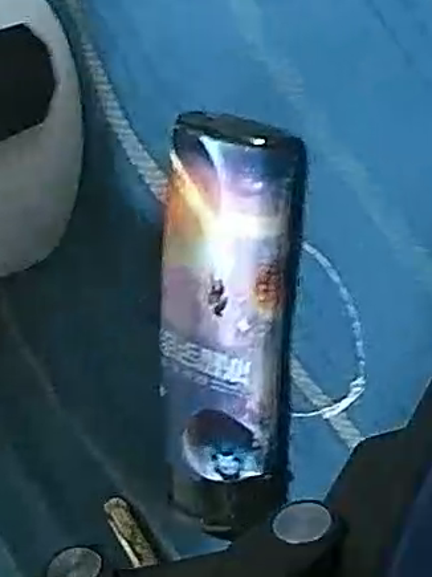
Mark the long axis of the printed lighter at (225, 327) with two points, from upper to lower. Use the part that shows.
(240, 117) and (230, 536)
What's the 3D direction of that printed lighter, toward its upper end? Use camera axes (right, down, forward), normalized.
(0.06, -0.94, -0.34)
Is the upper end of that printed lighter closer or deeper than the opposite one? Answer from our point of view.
Closer
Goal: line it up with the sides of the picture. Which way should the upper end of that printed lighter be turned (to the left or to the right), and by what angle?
Turn it 1 degree to the left
